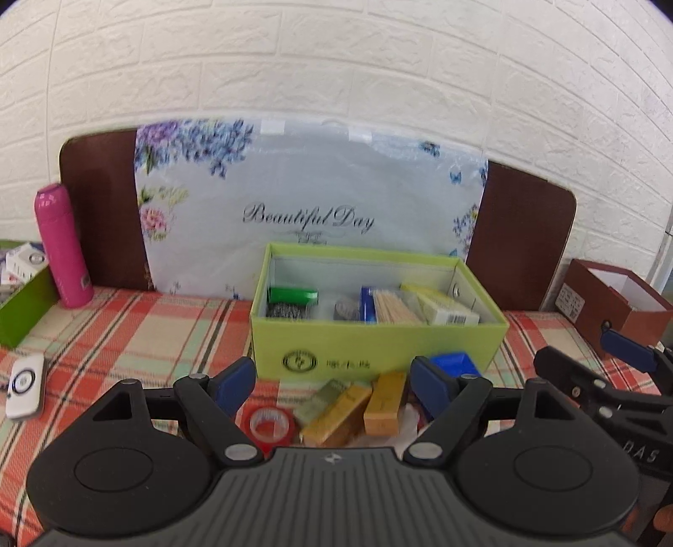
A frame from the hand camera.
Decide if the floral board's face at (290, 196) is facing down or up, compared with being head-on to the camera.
Down.
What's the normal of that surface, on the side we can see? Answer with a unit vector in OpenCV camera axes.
x=0.08, y=0.48, z=-0.87
